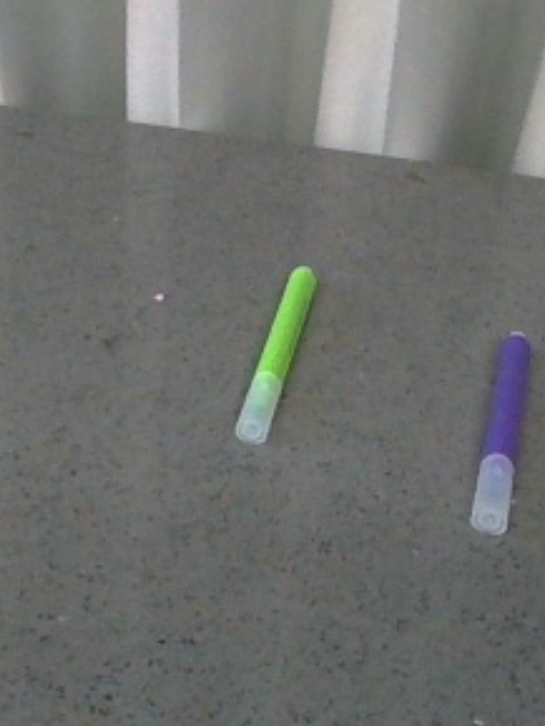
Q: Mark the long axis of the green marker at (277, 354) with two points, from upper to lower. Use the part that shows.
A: (308, 267) and (246, 442)
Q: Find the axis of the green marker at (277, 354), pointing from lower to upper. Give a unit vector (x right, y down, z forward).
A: [0.23, -0.63, 0.74]
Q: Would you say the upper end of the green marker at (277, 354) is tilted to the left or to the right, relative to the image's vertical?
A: To the right.
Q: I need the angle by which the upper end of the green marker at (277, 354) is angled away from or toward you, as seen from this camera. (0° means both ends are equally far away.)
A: 49 deg away from me.
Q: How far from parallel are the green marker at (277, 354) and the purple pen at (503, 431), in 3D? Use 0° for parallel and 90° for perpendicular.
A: 4 deg.
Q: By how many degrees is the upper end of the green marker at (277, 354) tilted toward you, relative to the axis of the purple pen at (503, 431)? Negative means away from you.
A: -1
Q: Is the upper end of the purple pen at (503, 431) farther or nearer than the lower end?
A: Farther.
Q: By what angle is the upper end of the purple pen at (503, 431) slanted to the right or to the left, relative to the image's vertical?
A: 9 deg to the right.
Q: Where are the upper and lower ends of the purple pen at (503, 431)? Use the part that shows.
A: (519, 333) and (486, 533)
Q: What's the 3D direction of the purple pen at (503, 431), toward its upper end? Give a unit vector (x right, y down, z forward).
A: [0.29, -0.61, 0.73]
